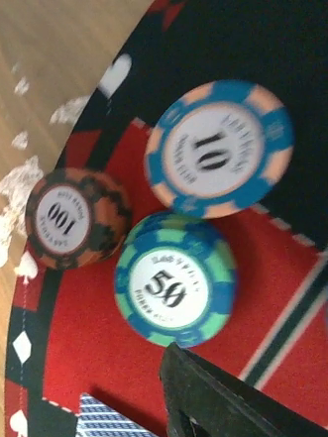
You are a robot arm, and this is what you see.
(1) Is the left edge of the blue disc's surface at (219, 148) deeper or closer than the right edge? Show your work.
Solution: Normal (right, down, forward): (-0.41, 0.00, -0.91)
Result: deeper
